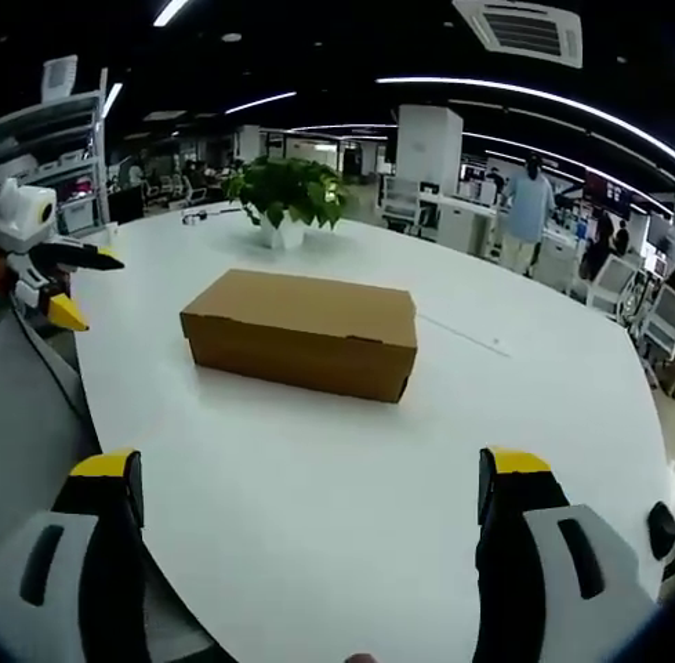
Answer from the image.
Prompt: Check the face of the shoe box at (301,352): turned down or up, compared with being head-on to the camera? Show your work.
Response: Normal (right, down, forward): (-0.16, 0.56, -0.82)
Result: Down

